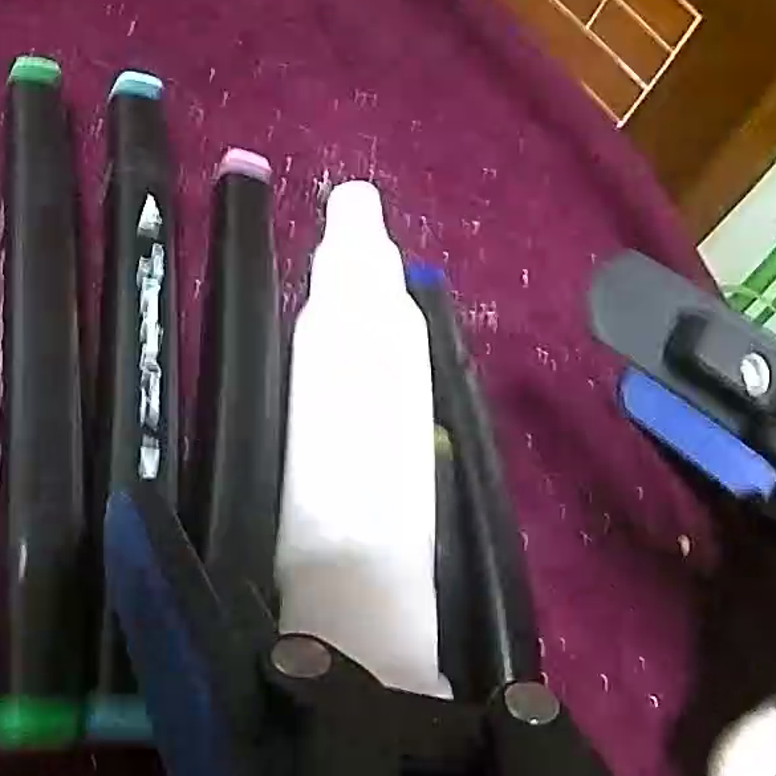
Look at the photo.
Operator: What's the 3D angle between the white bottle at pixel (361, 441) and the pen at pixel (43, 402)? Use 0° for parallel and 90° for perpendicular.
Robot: 13 degrees
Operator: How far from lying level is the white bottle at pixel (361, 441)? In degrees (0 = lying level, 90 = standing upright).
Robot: 1 degree
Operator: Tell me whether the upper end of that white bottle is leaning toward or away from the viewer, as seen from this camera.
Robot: away
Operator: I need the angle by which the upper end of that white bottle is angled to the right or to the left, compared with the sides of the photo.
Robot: 0 degrees
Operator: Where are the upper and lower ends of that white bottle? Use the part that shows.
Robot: (347, 182) and (346, 700)
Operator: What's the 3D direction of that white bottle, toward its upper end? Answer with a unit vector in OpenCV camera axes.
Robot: x=-0.05, y=-0.83, z=0.55
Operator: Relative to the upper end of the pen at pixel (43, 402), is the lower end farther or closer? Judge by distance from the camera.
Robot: closer
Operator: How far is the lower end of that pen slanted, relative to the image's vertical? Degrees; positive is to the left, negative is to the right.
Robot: -1
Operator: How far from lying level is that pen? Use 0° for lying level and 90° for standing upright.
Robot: 0 degrees
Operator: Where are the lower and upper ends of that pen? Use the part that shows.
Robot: (39, 747) and (33, 55)
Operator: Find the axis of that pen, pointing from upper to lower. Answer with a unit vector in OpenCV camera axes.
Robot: x=0.22, y=0.89, z=-0.41
